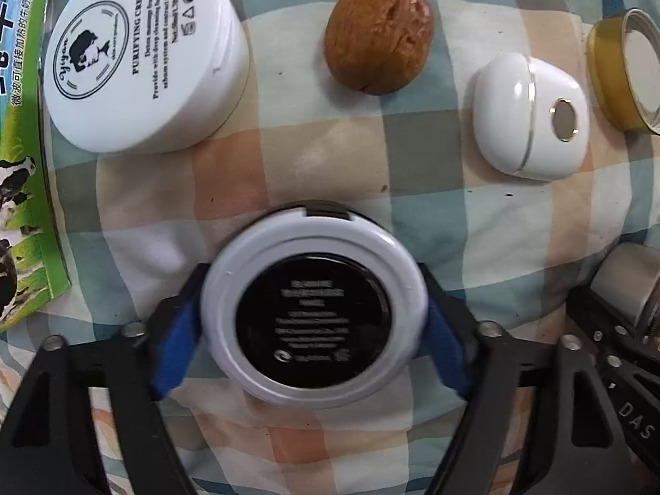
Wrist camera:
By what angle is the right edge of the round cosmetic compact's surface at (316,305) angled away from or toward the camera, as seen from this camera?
1 degree away.

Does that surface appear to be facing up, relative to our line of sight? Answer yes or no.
No.

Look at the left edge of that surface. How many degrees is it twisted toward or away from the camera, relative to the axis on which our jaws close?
1 degree away.

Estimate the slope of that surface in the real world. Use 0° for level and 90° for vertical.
5 degrees.

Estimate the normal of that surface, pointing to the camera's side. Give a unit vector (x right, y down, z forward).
x=0.06, y=0.23, z=-0.97

